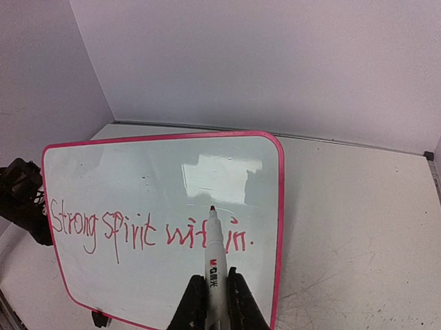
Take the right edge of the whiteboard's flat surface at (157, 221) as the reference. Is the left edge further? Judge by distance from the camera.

Yes.

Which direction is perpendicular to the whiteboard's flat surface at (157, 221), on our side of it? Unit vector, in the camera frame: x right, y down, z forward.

x=-0.22, y=0.07, z=-0.97

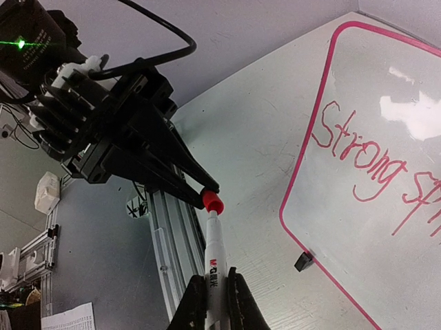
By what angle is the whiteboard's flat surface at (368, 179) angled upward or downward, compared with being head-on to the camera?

Downward by 16 deg.

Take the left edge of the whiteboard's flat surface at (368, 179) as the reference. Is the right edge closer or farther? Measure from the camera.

Closer.

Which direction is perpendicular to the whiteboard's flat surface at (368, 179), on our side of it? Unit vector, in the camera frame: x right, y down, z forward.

x=-0.85, y=0.20, z=-0.48

